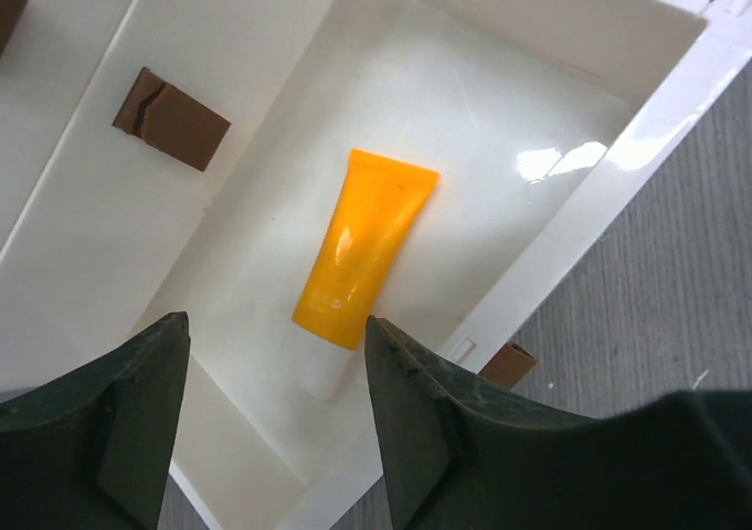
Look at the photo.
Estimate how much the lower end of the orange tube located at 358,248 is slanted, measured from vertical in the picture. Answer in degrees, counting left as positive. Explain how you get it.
Ends: lower 323,338; upper 394,156
Result: 21
